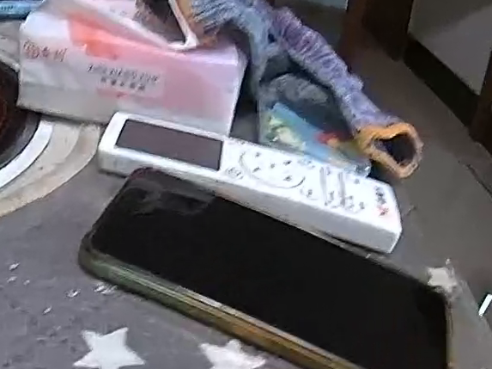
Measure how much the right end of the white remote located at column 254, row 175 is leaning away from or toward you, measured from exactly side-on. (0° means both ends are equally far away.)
Away from me by 2°

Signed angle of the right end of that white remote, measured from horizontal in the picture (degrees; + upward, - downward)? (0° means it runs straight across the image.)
-18

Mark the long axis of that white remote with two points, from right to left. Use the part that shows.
column 401, row 228 and column 102, row 131

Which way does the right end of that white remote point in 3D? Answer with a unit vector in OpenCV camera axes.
[0.96, 0.27, 0.03]

